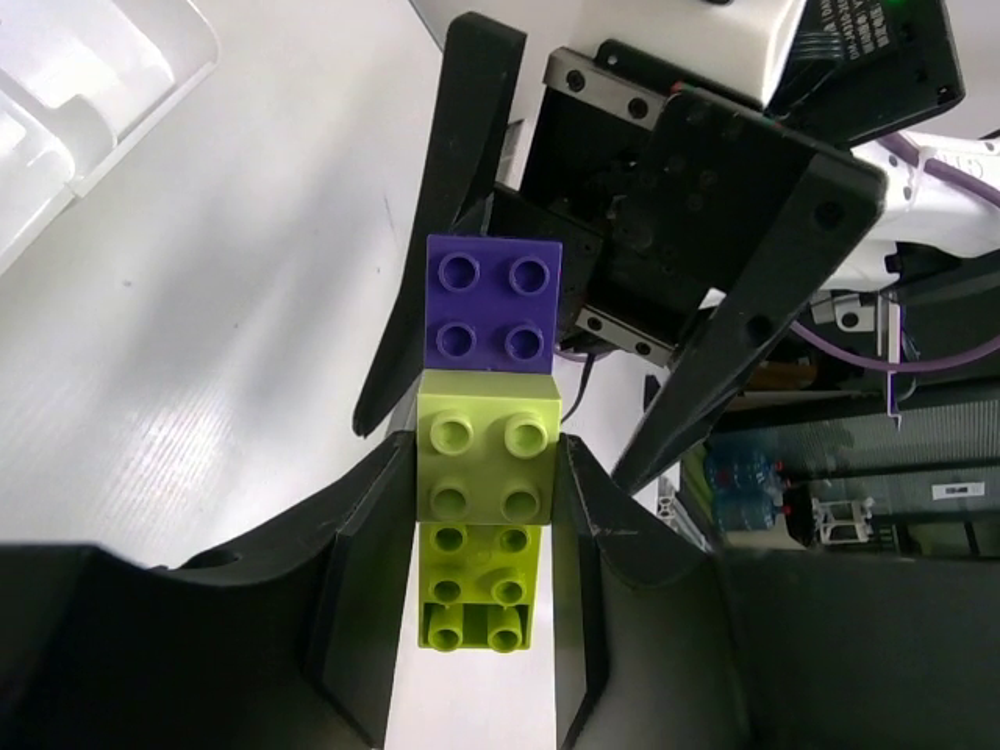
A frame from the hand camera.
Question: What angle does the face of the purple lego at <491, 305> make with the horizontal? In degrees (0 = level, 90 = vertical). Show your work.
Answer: Normal (right, down, forward): [0.04, 0.18, -0.98]
Up: [0.84, -0.18, -0.51]
Result: 60°

